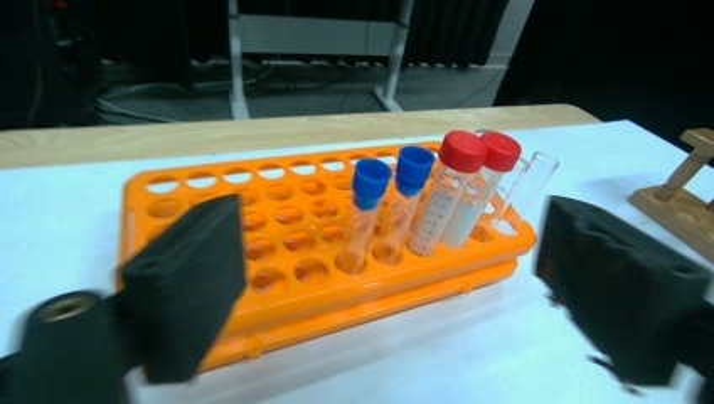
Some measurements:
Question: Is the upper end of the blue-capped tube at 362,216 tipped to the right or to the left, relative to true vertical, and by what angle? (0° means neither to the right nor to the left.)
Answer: To the right by 1 degree

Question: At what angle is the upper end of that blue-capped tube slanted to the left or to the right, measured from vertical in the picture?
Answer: To the right by 13 degrees

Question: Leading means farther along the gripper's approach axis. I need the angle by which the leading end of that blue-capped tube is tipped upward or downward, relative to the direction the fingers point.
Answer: Downward by 59 degrees

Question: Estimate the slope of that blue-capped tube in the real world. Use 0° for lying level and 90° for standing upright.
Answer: 81 degrees

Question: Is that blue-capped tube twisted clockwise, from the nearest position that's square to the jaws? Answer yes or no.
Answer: Yes

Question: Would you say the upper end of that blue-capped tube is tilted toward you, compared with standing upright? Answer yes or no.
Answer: Yes

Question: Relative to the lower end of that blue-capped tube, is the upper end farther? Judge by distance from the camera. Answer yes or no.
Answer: No

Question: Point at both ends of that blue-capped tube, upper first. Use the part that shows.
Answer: 375,159 and 349,273

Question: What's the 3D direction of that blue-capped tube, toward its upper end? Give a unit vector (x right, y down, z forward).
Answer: (0.13, -0.65, -0.75)

